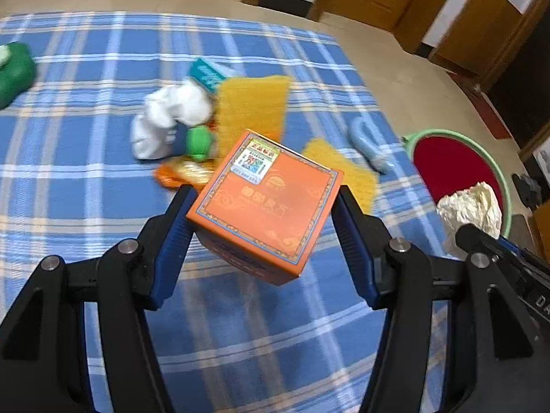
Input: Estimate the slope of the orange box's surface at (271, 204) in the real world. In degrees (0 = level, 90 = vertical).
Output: 12 deg
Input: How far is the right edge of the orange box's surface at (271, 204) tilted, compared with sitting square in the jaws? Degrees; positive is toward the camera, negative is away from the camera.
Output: -5
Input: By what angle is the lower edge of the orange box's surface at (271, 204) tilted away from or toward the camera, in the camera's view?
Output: toward the camera by 21 deg
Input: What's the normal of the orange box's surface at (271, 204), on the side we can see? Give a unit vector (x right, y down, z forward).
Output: [0.13, -0.35, -0.93]
